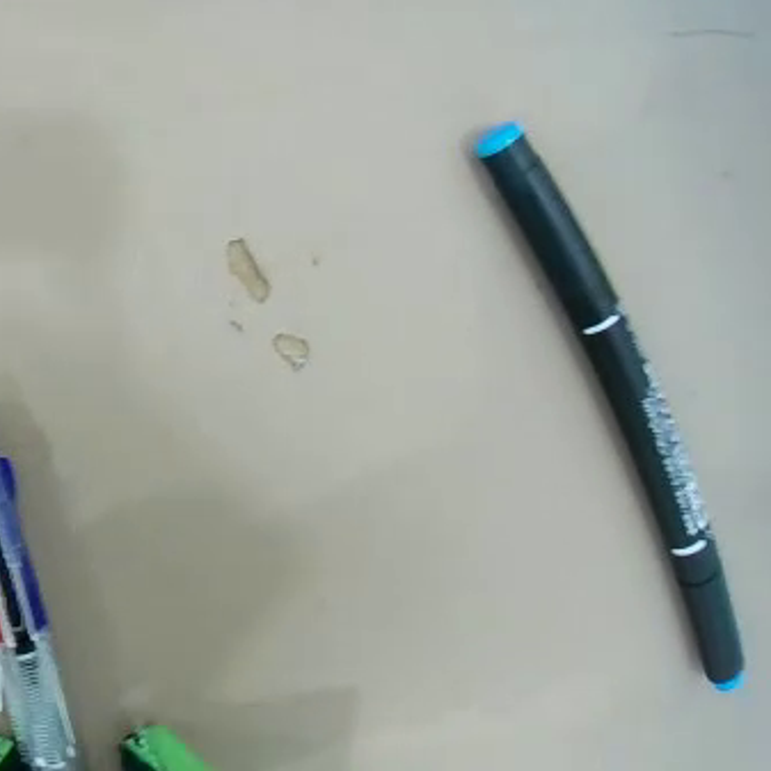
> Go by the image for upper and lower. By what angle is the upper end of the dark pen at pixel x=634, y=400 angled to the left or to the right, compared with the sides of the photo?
to the left by 23 deg
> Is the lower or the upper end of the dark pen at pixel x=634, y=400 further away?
the lower end
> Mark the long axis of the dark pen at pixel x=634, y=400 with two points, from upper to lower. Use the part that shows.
x=490, y=131 and x=731, y=689
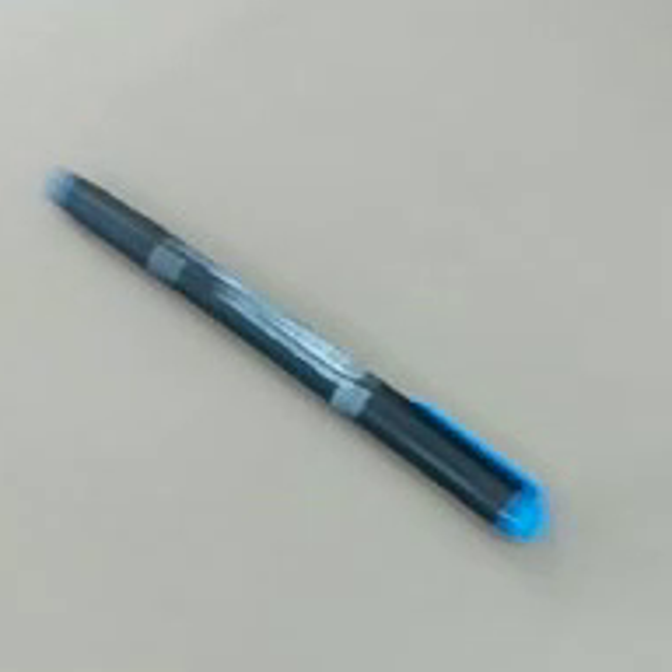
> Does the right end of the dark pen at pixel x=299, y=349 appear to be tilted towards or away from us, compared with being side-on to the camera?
towards us
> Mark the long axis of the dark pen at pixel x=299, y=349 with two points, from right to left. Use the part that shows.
x=541, y=526 and x=51, y=179
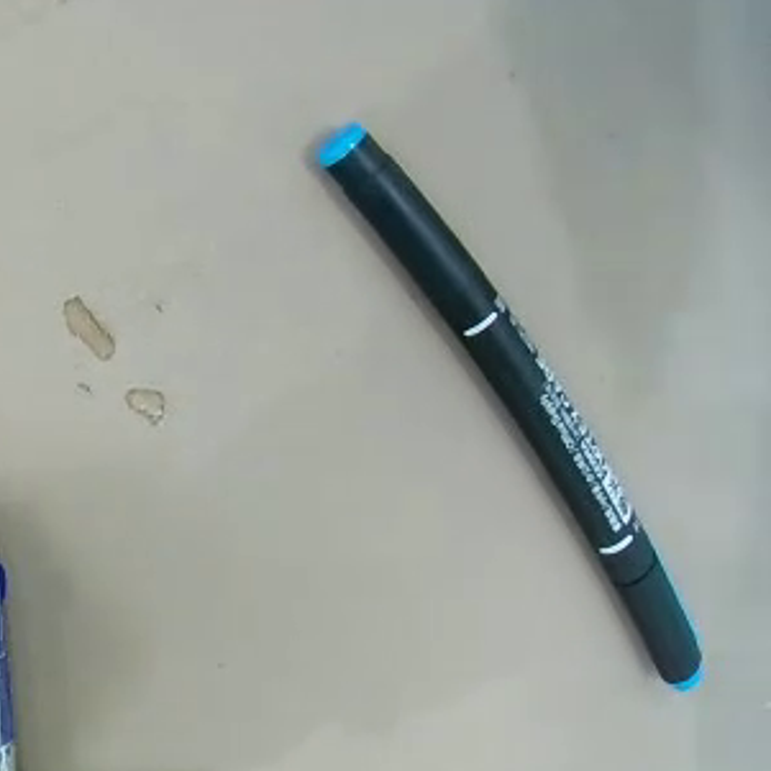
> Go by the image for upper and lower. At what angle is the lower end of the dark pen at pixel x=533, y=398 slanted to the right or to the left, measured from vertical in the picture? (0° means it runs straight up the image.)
to the right by 33 deg
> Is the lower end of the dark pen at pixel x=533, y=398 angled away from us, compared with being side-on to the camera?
yep
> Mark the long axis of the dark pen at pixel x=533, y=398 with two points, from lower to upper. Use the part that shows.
x=692, y=688 and x=333, y=136
